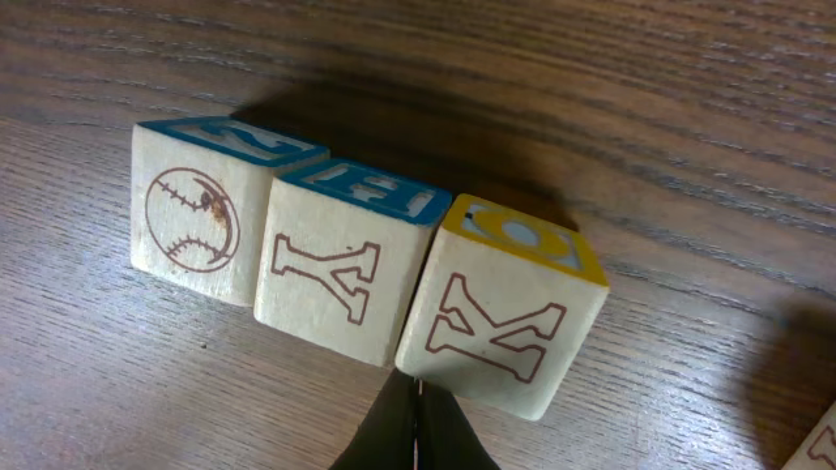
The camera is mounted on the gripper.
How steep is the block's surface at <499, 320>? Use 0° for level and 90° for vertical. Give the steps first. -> Normal (right, down, forward): x=-0.16, y=0.27, z=-0.95
Up: x=-0.20, y=0.30, z=-0.93
Result: 3 degrees.
